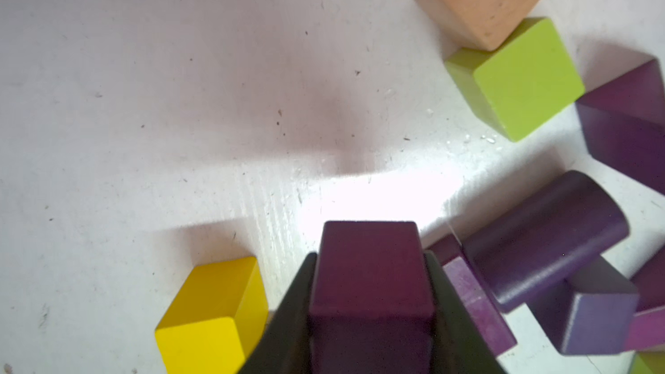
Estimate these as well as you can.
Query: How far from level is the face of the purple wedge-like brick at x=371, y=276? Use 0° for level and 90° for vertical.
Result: 85°
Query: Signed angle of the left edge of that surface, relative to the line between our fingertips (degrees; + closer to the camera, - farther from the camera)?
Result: -1
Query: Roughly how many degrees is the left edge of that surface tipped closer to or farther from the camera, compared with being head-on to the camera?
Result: farther by 1°
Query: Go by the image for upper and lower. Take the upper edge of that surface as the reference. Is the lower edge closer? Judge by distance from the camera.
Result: yes
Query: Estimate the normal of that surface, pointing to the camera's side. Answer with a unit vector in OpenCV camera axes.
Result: [-0.07, -0.84, -0.54]
